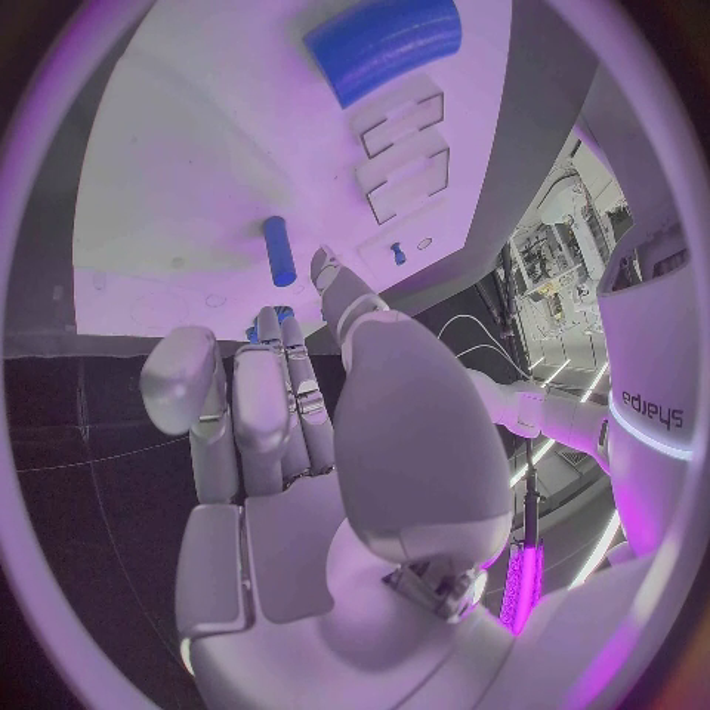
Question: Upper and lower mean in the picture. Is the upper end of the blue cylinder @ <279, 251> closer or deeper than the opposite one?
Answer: deeper

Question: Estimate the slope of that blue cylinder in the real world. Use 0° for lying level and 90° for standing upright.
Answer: 88 deg

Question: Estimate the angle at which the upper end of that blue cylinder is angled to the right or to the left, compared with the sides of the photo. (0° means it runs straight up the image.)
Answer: left by 12 deg

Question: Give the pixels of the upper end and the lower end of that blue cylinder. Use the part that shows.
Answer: <272, 216> and <287, 285>

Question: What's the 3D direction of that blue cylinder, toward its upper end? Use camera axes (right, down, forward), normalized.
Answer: [-0.35, -0.92, 0.14]

